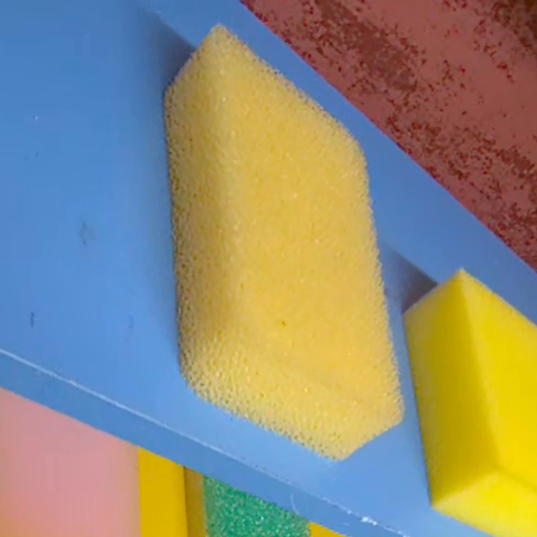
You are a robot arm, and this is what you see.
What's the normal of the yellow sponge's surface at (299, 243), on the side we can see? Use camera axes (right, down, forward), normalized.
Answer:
x=0.64, y=-0.57, z=-0.51
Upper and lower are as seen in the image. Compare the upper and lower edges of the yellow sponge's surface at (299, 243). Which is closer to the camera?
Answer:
lower
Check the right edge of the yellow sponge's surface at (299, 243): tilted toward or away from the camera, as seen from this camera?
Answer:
away
